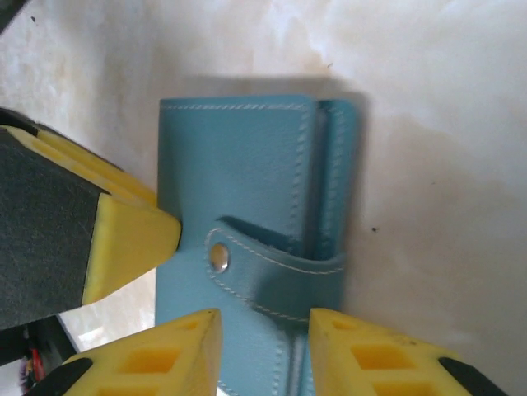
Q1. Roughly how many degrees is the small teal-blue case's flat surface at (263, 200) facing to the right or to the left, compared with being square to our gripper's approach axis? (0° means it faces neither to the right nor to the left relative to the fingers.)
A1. to the left by 41°

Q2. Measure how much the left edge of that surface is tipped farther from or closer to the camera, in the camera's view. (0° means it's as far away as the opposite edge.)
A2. farther from the camera by 39°

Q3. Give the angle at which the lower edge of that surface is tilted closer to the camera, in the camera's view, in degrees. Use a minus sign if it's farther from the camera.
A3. -6

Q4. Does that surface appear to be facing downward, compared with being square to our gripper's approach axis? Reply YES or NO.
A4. NO

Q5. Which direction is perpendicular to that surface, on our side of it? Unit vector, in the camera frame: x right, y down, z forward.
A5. [-0.63, 0.08, -0.78]

